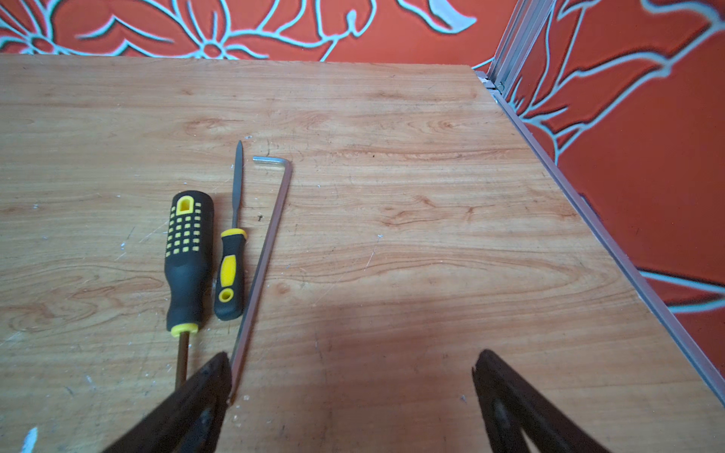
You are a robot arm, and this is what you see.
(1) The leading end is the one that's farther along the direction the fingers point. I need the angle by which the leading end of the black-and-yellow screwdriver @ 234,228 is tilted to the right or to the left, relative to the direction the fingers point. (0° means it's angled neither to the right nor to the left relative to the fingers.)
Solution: to the left by 16°
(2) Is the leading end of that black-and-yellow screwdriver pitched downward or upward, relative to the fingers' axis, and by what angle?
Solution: upward by 19°
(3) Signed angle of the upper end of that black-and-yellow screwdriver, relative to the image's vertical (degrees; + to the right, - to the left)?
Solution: 4
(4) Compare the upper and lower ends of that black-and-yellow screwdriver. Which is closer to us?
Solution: the lower end
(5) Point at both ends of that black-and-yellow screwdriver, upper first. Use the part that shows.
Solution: 240,141 and 227,320
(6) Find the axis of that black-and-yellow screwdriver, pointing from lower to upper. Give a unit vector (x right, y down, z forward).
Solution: x=-0.28, y=-0.71, z=0.65
